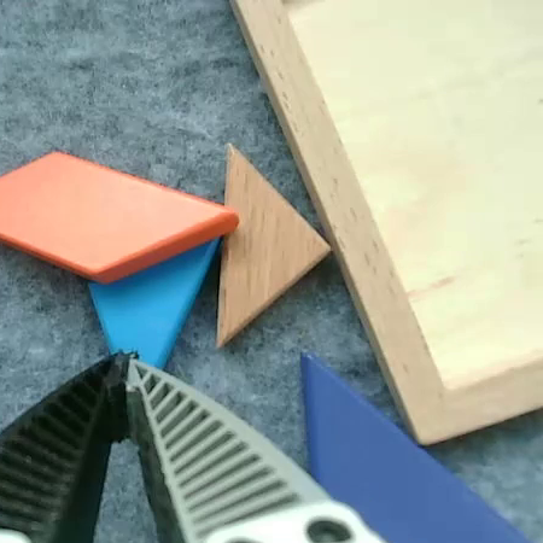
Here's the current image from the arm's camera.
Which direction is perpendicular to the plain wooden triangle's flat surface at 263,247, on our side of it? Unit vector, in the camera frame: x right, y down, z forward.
(0.03, -0.11, -0.99)
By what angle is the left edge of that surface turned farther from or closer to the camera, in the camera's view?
closer to the camera by 1 degree
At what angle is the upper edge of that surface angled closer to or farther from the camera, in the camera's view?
farther from the camera by 9 degrees
